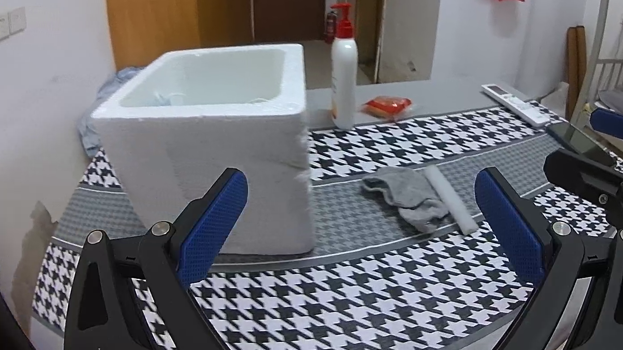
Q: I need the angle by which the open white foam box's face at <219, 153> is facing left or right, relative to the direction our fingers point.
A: right by 13 degrees
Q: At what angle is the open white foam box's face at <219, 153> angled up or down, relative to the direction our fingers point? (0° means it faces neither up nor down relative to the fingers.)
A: down by 9 degrees
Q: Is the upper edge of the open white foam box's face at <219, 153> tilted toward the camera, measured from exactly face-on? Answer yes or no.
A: yes
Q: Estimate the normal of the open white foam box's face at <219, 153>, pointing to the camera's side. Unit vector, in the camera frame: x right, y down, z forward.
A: (0.08, 0.66, -0.75)
